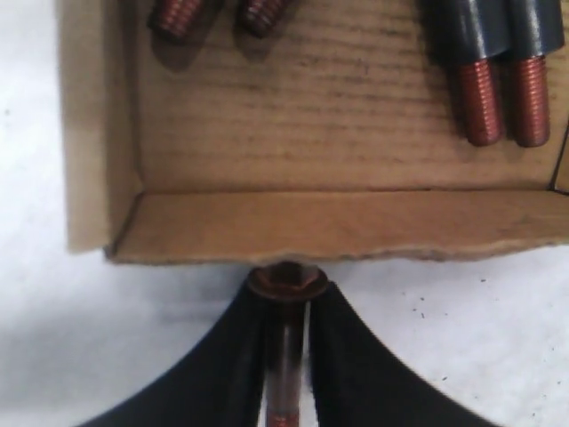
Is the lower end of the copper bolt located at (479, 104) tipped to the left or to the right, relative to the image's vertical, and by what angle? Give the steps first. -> Ends: lower (484, 145); upper (474, 62)
Result: 7 degrees right
